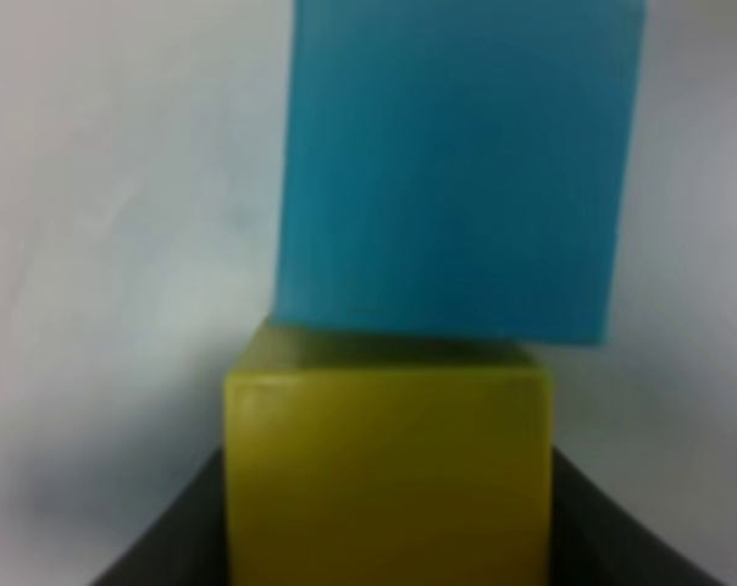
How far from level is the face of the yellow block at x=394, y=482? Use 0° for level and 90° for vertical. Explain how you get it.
Normal (right, down, forward): [0.05, 0.13, -0.99]
Up: [0.00, 0.09, -1.00]
Result: 4 degrees
